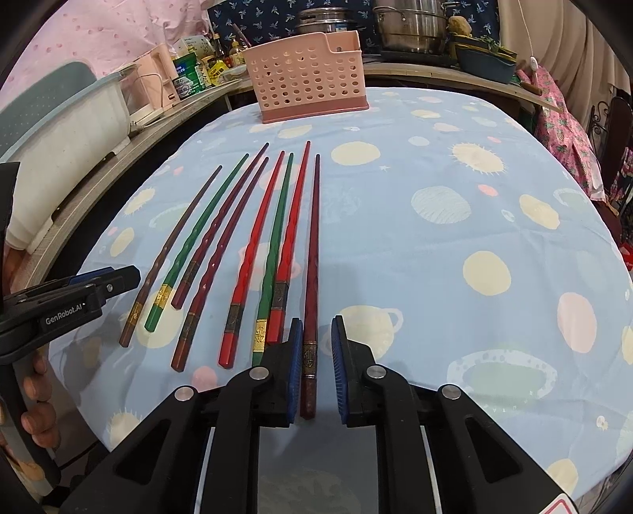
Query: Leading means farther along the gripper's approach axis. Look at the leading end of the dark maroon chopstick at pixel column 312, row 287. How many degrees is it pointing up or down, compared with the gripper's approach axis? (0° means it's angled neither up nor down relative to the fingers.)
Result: Up by 37 deg
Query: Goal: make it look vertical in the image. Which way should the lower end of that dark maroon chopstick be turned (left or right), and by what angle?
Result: Turn it right by 2 deg
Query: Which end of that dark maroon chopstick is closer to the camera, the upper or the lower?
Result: Lower
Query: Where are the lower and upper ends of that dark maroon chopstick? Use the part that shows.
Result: column 307, row 419 and column 318, row 154
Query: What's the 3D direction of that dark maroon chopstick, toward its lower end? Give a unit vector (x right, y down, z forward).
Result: (-0.02, 0.77, -0.64)
